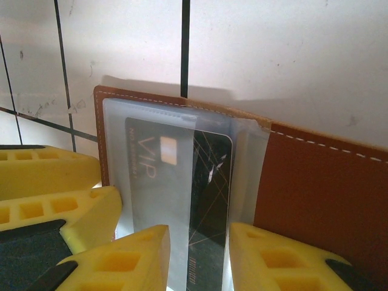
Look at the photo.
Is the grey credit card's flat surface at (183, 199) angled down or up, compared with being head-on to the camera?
Down.
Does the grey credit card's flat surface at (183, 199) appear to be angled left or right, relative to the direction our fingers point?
Left.
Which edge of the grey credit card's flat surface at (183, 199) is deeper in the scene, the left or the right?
The left edge.
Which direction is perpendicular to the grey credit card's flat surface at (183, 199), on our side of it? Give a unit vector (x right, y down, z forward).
[-0.57, 0.23, -0.79]
